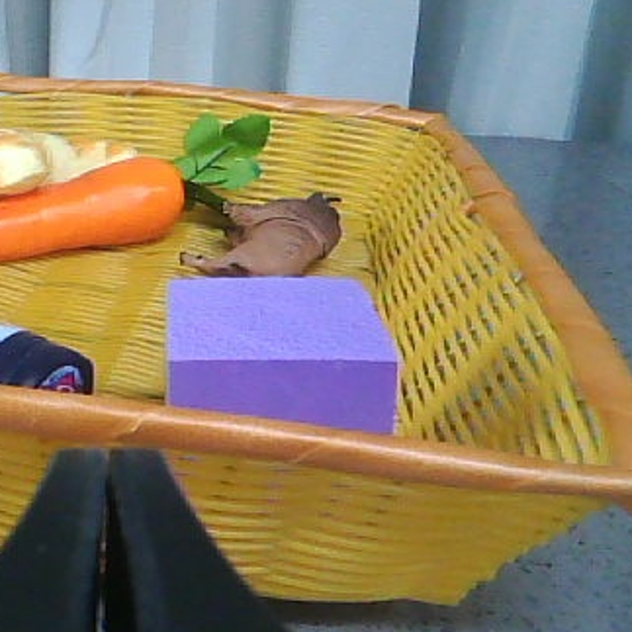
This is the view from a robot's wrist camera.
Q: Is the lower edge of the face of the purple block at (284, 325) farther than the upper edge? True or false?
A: False.
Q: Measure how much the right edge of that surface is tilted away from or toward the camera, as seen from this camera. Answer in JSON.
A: {"direction": "away", "degrees": 6}
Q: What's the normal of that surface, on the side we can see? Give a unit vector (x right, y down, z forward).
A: [0.06, -0.90, -0.44]
